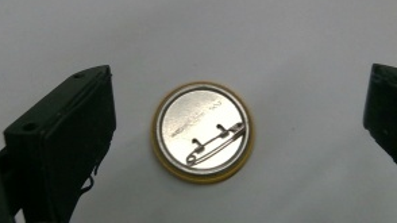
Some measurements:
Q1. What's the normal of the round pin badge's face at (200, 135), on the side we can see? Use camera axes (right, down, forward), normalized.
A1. (0.00, -0.36, -0.93)

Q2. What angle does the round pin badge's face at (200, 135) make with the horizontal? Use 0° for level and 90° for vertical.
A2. 0 deg

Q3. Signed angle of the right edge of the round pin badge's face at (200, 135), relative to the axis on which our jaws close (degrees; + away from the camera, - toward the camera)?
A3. 2

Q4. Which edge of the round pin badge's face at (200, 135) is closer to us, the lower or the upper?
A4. lower

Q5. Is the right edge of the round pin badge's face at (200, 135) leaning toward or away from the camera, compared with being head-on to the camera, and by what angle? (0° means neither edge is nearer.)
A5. 0 deg

